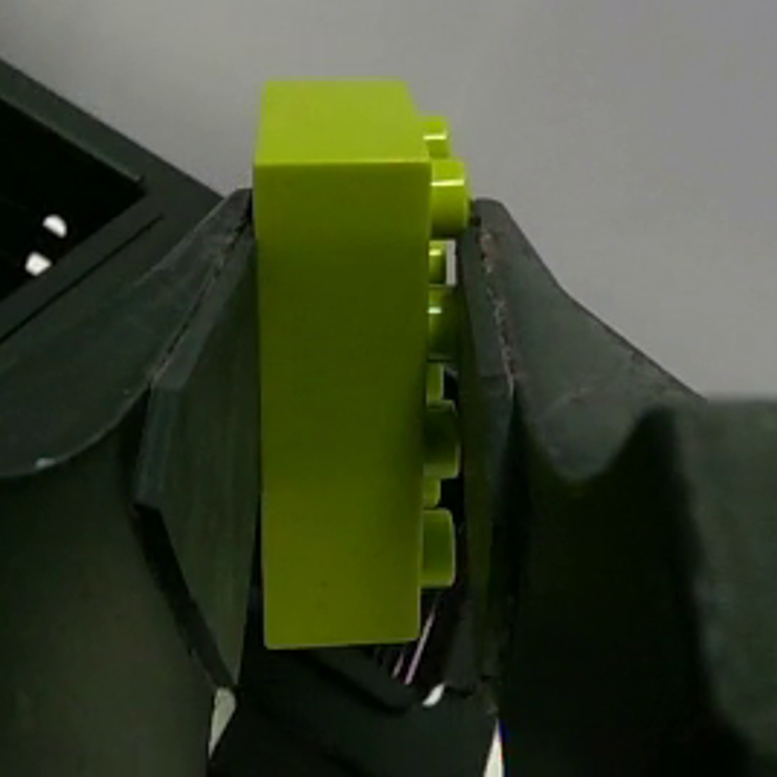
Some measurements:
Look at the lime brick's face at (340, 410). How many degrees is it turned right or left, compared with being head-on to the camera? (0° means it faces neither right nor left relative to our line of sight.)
0 degrees.
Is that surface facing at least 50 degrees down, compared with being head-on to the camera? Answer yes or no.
No.
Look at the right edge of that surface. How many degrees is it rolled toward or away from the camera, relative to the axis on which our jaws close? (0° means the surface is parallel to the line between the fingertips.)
4 degrees away.
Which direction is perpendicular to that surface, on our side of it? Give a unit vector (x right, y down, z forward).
x=0.04, y=0.48, z=-0.88
